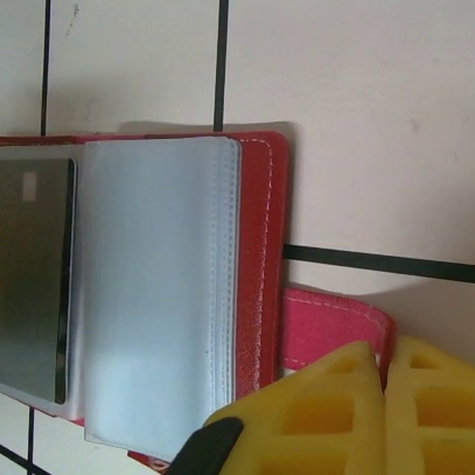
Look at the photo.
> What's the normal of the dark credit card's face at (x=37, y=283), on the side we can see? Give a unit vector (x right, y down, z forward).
[-0.71, 0.05, -0.70]
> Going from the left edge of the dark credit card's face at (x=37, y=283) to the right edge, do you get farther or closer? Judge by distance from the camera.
Closer.
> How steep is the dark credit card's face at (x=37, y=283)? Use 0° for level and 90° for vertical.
0 deg.
